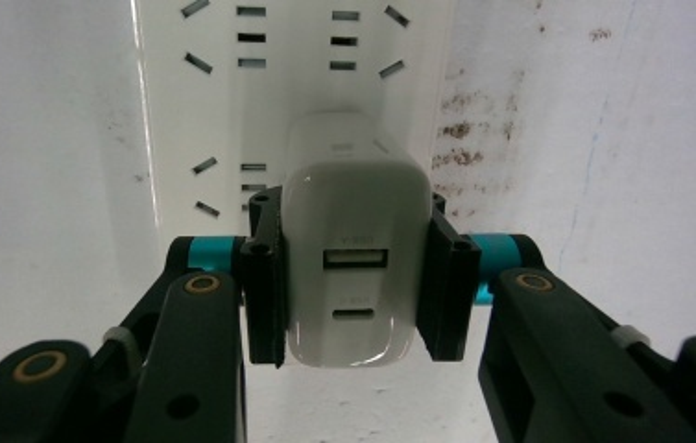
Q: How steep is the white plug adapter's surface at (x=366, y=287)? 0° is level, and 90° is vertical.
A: 2 deg.
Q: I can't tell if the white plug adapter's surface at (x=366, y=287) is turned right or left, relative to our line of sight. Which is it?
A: Right.
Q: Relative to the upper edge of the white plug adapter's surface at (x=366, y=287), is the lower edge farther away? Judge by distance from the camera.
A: Yep.
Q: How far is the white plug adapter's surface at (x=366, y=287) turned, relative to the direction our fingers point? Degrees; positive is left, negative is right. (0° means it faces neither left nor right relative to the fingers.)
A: -5
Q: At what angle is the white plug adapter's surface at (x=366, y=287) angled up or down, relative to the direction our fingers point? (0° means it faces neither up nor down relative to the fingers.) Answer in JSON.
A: {"direction": "down", "degrees": 4}
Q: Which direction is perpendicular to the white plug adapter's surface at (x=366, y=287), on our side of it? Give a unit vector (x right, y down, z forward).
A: x=0.19, y=0.37, z=-0.91
